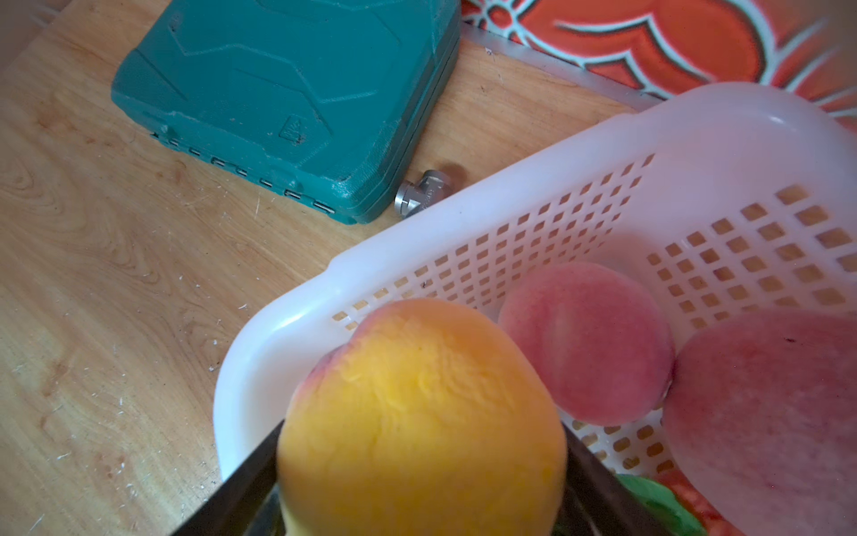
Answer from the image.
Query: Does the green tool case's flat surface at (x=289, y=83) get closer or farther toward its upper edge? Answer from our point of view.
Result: farther
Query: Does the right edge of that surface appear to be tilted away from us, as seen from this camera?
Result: no
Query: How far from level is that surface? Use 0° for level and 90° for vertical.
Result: 0 degrees
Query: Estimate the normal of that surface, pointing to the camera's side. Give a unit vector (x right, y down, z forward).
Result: (-0.08, -0.24, -0.97)
